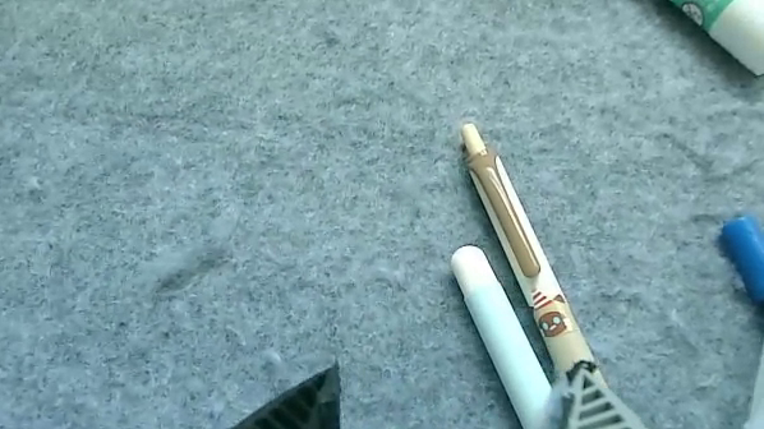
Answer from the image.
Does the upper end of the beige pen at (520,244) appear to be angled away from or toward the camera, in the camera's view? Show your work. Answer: Ends: upper (468,123); lower (574,367)
Axis, lower to upper (right, down, forward): (-0.31, -0.86, 0.41)
Result: Away
